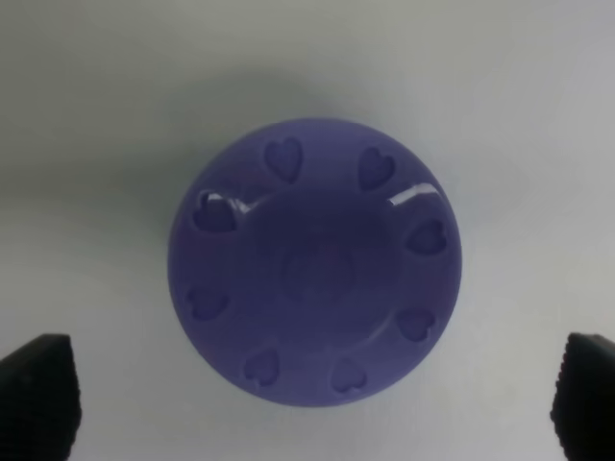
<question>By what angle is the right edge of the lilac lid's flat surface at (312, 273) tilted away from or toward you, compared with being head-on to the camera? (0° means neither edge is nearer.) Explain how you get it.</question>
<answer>Normal (right, down, forward): (0.04, 0.14, -0.99)
Result: away by 3 degrees</answer>
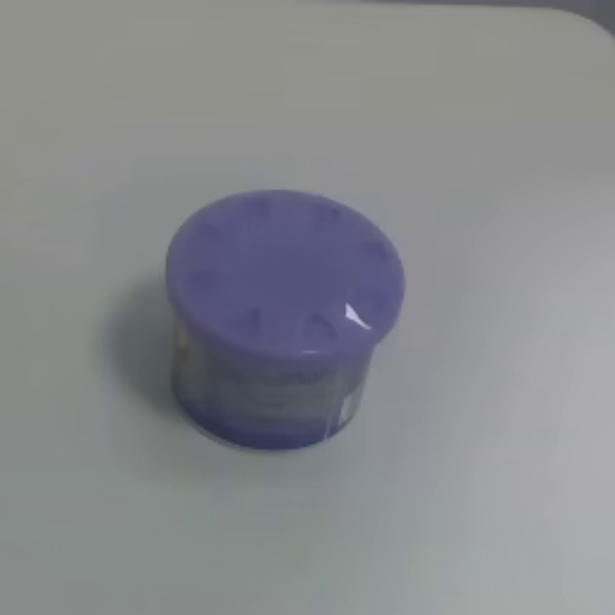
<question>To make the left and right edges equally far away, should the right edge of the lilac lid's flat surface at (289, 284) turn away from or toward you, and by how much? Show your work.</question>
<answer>Normal (right, down, forward): (0.12, -0.71, -0.69)
Result: turn it toward me by 9 degrees</answer>
